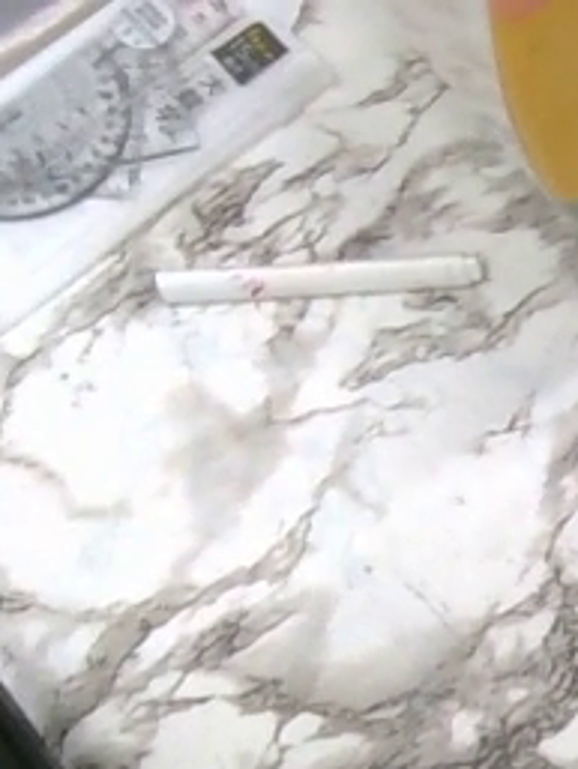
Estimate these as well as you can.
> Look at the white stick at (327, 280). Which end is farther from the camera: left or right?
left
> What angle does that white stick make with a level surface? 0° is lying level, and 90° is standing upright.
3°
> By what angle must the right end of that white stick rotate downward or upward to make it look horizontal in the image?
turn it 3° down
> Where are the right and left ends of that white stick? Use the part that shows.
(484, 270) and (156, 290)
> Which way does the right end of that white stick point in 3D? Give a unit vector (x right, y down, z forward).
x=0.95, y=-0.13, z=-0.27
